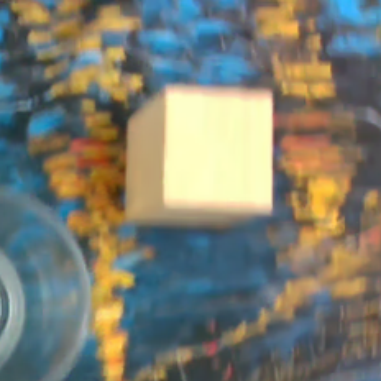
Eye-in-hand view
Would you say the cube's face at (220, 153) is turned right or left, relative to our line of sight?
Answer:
Right
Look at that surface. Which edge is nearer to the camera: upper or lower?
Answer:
Lower
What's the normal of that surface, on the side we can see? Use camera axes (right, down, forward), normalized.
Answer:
(0.38, -0.18, -0.91)
